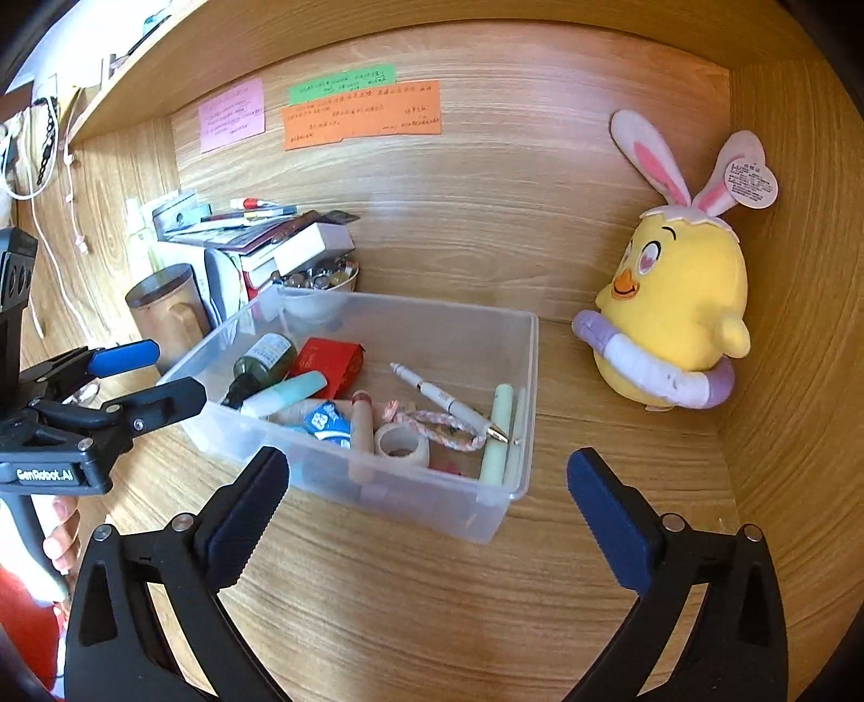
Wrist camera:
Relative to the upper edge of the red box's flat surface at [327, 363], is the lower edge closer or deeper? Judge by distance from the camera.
closer

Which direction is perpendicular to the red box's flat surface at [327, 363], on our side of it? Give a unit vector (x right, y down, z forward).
[-0.04, -0.62, -0.78]

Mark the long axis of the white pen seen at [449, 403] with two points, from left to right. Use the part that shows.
[390, 364] and [508, 441]

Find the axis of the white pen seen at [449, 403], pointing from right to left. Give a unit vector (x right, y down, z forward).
[-0.62, -0.32, 0.72]

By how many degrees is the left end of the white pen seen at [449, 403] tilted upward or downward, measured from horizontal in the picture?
33° up

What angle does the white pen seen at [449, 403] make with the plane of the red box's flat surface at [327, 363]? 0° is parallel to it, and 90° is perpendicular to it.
20°

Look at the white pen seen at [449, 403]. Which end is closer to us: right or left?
right

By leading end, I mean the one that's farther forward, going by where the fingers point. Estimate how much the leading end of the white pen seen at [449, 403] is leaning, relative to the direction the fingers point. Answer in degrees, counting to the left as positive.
37

